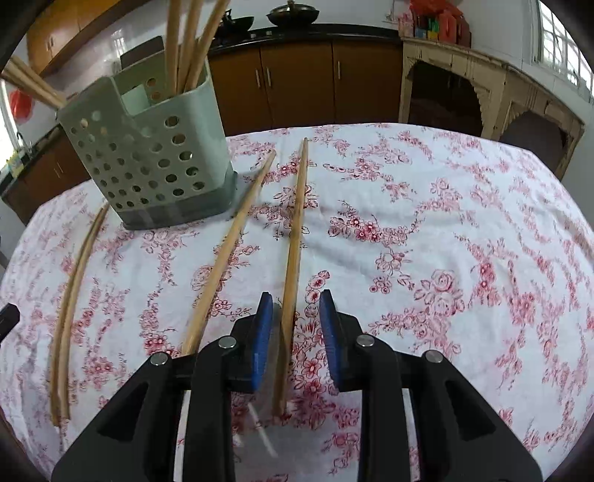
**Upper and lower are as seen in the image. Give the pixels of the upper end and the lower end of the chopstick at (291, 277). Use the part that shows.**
(306, 137) and (278, 416)

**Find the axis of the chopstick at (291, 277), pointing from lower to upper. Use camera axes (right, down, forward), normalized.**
x=0.08, y=-0.78, z=0.62

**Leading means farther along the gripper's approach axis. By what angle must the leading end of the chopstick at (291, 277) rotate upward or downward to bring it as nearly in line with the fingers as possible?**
turn it 36° downward

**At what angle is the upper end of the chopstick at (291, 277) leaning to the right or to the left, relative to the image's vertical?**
6° to the right

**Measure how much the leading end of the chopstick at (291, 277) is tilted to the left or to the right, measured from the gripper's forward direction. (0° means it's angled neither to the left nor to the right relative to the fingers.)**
5° to the right

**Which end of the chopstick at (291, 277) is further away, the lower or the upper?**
the upper end

